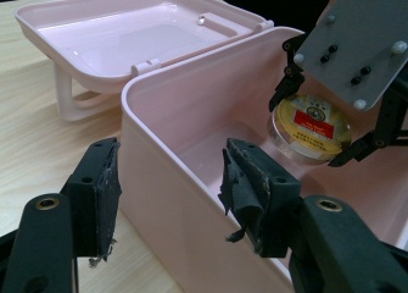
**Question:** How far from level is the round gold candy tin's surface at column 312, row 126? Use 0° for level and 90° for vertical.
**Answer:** 7 degrees.

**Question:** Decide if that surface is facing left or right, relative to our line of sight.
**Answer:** Right.

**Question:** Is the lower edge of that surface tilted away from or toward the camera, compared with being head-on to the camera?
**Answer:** Toward.

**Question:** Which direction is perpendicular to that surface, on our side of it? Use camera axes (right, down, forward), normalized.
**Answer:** (0.27, -0.54, -0.80)

